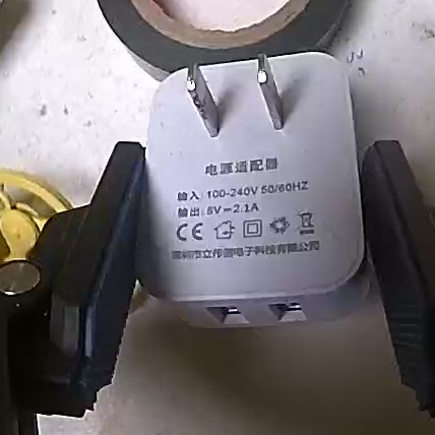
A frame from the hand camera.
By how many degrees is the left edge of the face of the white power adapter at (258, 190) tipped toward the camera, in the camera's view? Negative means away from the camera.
-8
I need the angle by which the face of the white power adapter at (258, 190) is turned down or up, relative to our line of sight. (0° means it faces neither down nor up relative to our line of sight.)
up by 18 degrees
